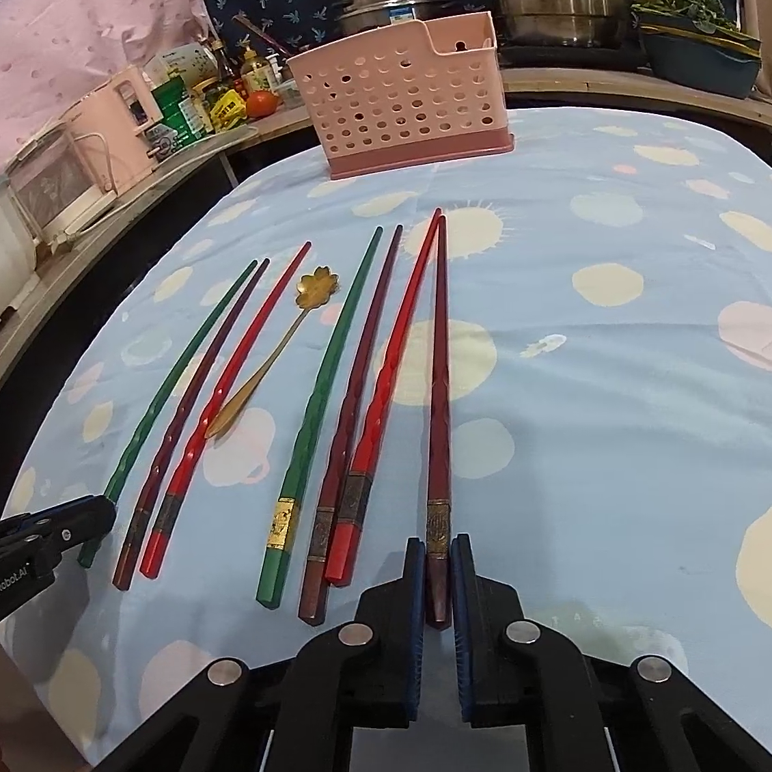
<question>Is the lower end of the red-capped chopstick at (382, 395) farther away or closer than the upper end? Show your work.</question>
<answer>Ends: lower (335, 585); upper (438, 208)
Axis, upper to lower (right, down, forward): x=-0.20, y=0.76, z=-0.62
Result: Closer.</answer>
